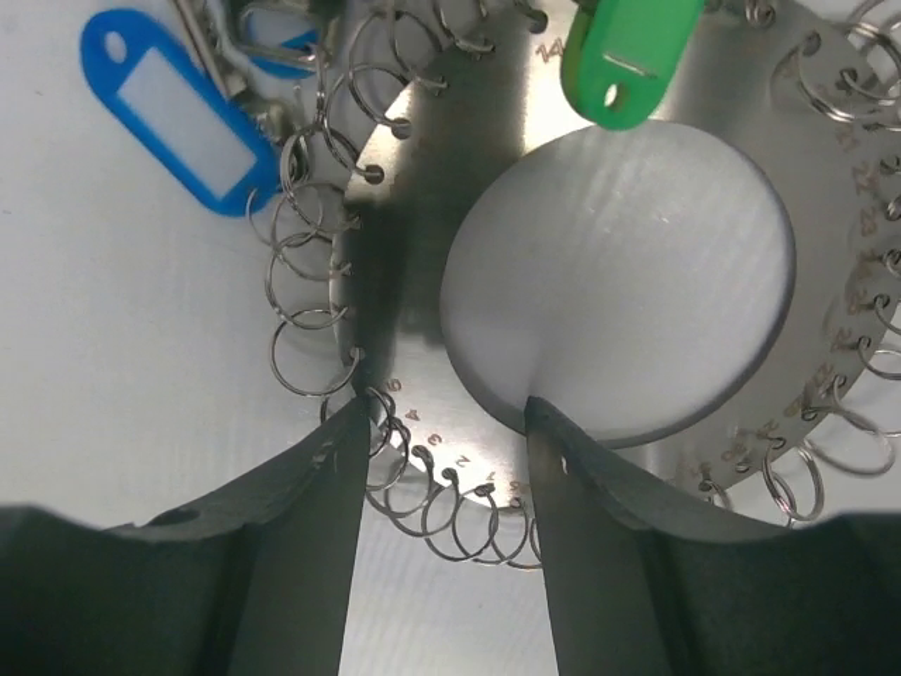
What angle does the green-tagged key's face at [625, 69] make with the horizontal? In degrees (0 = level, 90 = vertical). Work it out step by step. Normal (right, down, forward): x=0.07, y=0.51, z=-0.86
Up: x=-0.02, y=0.41, z=-0.91
Result: 8 degrees
